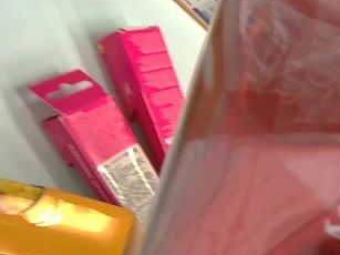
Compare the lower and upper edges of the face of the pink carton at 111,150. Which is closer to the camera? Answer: The lower edge.
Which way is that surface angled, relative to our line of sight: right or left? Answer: Right.
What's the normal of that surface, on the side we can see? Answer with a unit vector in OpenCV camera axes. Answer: (0.60, -0.19, -0.78)
